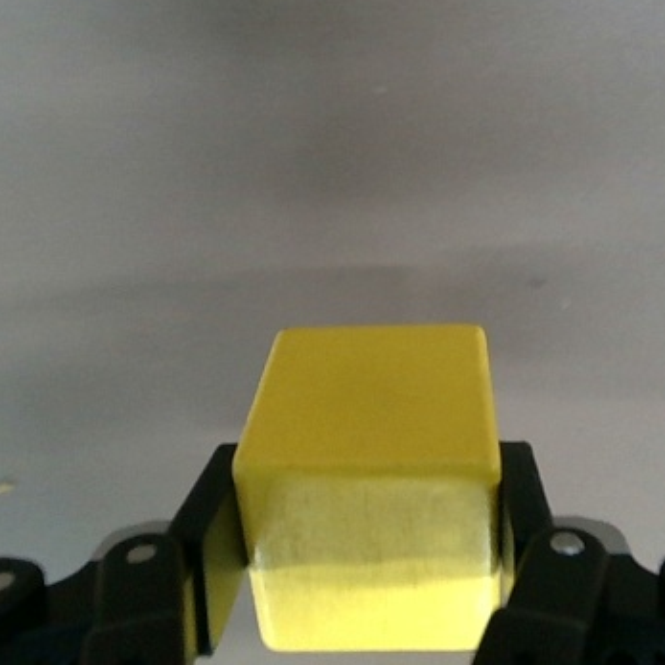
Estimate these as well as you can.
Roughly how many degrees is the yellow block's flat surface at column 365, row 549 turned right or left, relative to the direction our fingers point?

left by 4 degrees

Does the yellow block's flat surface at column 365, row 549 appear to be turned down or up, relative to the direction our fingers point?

down

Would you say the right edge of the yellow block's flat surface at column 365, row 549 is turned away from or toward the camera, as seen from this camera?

toward the camera

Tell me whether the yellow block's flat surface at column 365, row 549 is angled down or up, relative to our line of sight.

down

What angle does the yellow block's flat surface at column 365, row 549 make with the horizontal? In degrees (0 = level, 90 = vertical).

1 degree

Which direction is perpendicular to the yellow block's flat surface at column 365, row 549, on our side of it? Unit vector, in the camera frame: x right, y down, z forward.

(-0.16, 0.49, -0.85)

